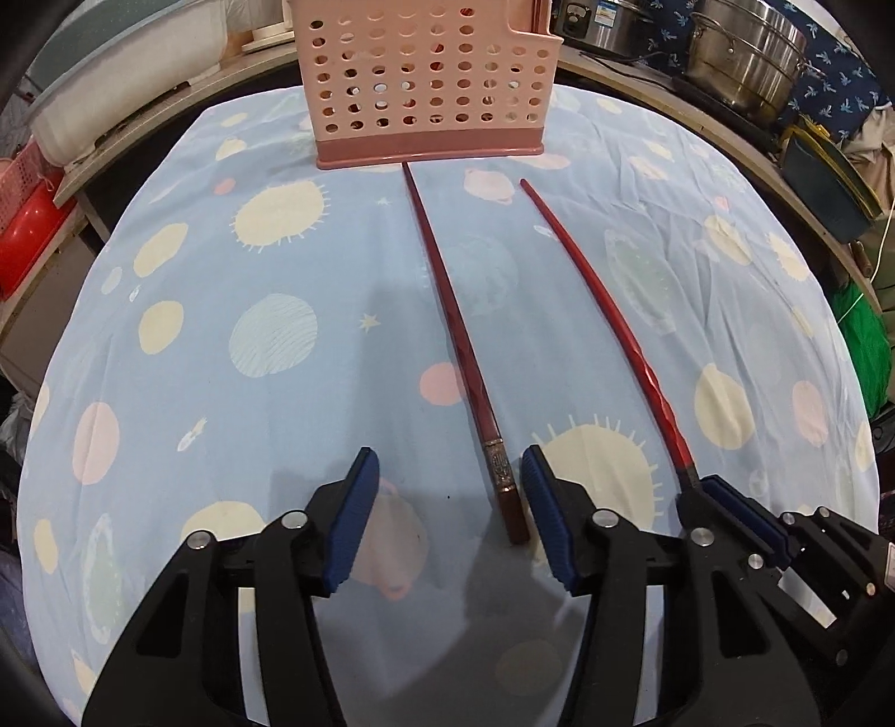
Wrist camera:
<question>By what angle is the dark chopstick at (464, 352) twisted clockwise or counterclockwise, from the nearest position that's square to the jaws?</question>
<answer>counterclockwise by 18 deg</answer>
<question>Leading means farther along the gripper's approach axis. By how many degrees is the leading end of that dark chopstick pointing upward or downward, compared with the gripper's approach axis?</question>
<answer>upward by 46 deg</answer>
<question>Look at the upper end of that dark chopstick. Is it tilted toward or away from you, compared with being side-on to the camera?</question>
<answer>away from me</answer>
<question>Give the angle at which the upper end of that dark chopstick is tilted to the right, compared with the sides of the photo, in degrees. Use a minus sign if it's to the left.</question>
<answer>-17</answer>
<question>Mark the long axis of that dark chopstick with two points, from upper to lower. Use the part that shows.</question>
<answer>(404, 162) and (520, 544)</answer>
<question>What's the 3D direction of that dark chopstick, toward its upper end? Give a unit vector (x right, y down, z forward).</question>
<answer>[-0.23, -0.86, 0.46]</answer>
